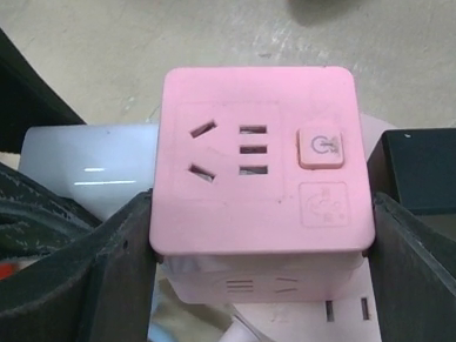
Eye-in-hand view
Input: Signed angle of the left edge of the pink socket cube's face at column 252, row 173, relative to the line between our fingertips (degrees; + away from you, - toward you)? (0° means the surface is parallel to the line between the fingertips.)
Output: -1
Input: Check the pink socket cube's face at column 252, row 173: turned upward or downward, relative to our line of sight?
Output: Upward
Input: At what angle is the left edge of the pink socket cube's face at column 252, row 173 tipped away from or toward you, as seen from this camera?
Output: 1 degree away from me
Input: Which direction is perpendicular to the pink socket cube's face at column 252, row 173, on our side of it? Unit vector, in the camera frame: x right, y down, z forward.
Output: [-0.06, -0.43, -0.90]
